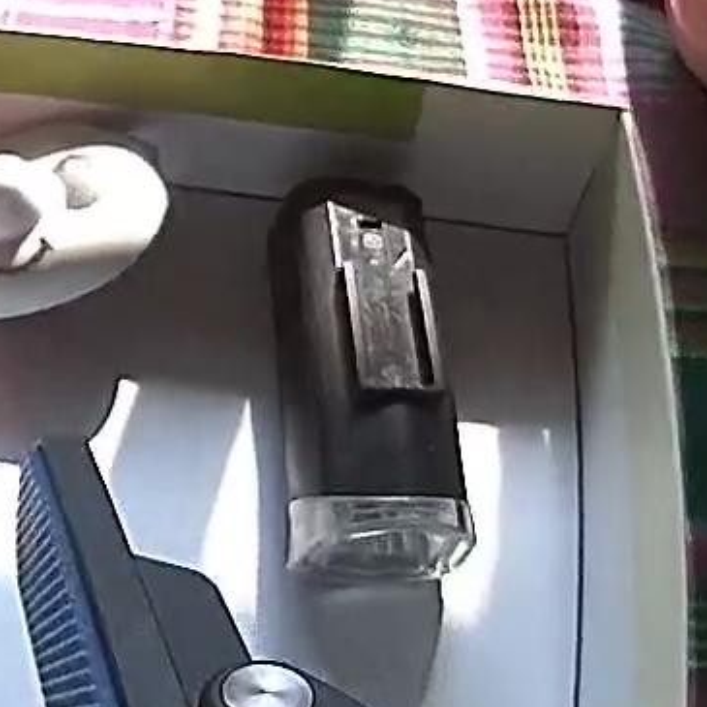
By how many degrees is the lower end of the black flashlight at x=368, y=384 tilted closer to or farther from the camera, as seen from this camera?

29 degrees closer

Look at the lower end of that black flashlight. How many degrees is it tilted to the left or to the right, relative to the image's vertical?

5 degrees right

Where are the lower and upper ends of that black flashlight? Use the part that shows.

x=382, y=591 and x=344, y=177

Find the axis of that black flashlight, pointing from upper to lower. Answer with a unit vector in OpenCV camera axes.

[0.09, 0.86, -0.50]

